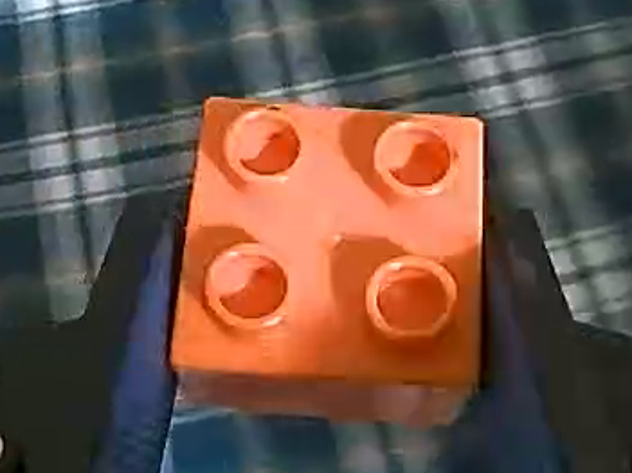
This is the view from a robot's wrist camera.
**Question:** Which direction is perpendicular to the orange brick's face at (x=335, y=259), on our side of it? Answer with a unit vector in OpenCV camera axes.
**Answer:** x=0.04, y=-0.30, z=-0.95

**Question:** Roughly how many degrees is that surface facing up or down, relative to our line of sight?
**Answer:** up by 16°

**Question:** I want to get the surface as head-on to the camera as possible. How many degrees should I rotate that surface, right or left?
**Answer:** turn it left by 3°

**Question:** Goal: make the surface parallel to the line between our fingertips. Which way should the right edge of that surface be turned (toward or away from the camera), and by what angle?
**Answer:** turn it toward the camera by 2°

